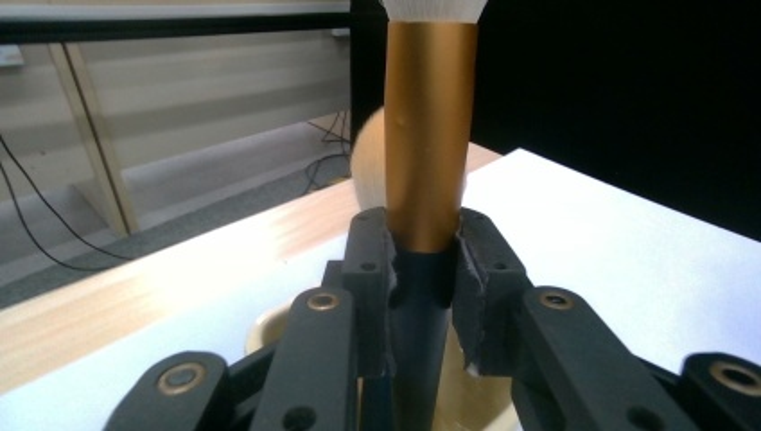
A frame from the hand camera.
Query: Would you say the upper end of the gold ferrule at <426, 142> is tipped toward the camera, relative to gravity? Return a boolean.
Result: False
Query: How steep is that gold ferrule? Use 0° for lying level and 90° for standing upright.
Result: 76 degrees
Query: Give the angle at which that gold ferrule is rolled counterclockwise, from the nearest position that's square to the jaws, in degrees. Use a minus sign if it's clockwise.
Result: -2
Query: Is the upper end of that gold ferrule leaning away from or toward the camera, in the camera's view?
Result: Toward
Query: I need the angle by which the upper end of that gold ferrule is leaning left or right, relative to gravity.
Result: 3 degrees left
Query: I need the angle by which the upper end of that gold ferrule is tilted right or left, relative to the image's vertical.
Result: 4 degrees right
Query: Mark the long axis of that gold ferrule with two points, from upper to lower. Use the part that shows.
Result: <434, 22> and <419, 251>
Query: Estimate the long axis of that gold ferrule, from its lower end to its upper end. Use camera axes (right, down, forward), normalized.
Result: (0.03, -0.94, -0.34)
